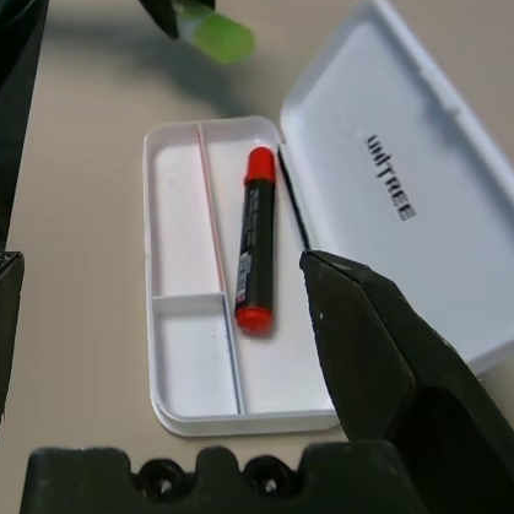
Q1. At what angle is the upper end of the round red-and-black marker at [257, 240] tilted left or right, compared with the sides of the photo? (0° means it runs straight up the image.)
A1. right by 2°

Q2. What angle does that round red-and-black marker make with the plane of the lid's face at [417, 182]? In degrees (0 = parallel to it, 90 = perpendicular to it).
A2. 7°

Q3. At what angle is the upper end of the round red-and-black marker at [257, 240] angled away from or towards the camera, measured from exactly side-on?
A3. away by 40°

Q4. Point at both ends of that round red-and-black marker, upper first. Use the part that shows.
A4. [260, 147] and [254, 333]

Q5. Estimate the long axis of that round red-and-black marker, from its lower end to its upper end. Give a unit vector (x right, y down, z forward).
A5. [0.03, -0.81, 0.59]

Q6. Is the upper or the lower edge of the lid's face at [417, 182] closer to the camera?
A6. lower

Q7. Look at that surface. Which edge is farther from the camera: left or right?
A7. left

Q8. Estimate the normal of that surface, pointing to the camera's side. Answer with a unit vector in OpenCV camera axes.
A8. [-0.88, -0.20, -0.44]

